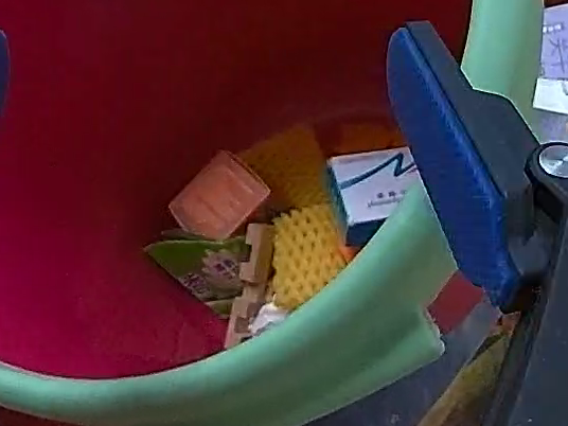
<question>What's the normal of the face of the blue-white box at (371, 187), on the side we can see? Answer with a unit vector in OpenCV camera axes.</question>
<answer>(-0.10, -0.63, -0.77)</answer>
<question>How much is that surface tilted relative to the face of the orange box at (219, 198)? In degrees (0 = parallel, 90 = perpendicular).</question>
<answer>25°.</answer>
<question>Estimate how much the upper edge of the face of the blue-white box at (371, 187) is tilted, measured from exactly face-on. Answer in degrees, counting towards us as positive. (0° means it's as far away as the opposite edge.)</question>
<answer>-41</answer>
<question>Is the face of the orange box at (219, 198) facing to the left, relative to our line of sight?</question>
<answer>Yes.</answer>
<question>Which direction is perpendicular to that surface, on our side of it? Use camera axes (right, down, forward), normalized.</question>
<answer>(-0.26, -0.26, -0.93)</answer>
